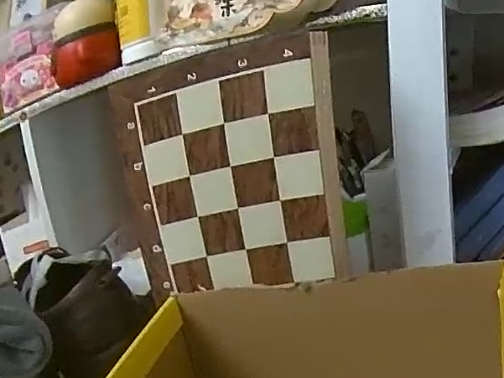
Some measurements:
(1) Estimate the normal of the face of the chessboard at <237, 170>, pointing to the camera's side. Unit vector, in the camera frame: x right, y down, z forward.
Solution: x=-0.32, y=0.25, z=-0.91
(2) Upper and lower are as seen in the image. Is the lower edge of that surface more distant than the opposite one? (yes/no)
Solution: yes
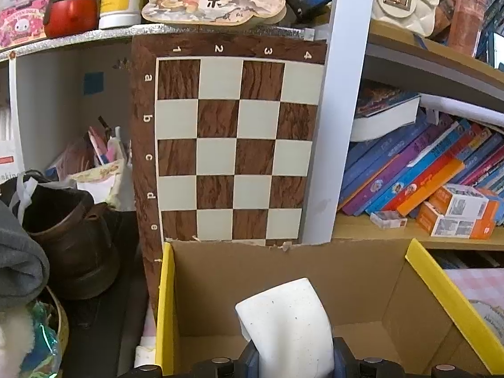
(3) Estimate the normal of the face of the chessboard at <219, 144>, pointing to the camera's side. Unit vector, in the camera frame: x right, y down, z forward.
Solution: x=0.11, y=0.39, z=-0.91
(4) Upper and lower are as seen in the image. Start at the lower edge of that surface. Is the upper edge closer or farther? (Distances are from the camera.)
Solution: closer
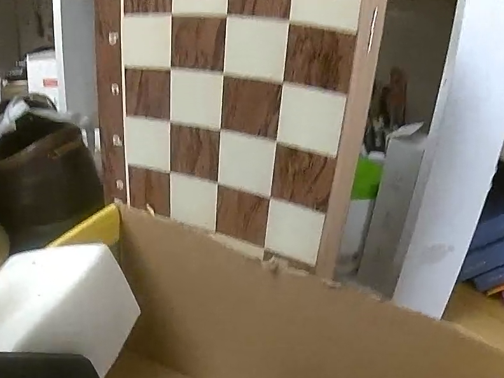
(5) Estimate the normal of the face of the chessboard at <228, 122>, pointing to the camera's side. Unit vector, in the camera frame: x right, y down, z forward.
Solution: x=-0.46, y=0.30, z=-0.84
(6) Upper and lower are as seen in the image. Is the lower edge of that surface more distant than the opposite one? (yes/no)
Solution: yes
